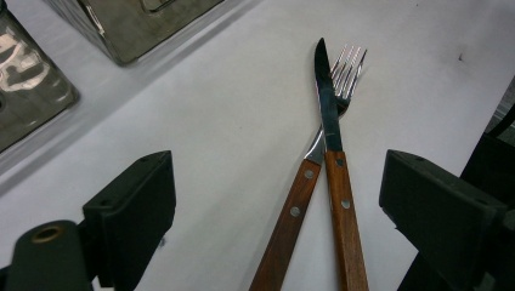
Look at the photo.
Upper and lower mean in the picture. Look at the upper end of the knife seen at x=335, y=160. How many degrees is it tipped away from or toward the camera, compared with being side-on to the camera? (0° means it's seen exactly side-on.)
Away from the camera by 26°
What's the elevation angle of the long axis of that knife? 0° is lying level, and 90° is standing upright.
2°
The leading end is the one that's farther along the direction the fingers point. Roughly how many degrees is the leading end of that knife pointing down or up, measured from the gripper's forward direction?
Up by 47°
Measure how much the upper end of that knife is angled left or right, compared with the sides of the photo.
Left by 8°
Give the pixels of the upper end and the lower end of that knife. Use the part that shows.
x=318, y=39 and x=353, y=290
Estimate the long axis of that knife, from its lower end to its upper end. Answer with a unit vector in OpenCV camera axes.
x=0.00, y=-0.90, z=0.43
